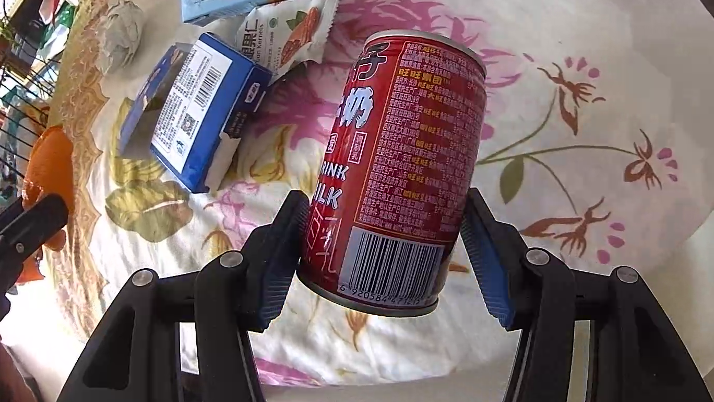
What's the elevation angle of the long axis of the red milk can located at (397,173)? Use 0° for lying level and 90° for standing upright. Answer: 7 degrees
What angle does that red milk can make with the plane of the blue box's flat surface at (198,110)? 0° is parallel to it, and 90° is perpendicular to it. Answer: 9 degrees
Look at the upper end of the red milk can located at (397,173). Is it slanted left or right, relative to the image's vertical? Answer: right
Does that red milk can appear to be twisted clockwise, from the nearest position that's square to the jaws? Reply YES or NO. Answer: YES
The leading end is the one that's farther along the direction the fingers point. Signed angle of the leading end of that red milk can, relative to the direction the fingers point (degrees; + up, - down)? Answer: 61
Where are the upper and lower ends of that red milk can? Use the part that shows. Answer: (429,32) and (362,312)
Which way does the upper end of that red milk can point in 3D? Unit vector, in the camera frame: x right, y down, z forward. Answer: x=0.24, y=-0.97, z=-0.04
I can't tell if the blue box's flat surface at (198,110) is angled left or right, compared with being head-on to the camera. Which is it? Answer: left
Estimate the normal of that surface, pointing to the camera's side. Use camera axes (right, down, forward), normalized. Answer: x=-0.25, y=0.13, z=-0.96
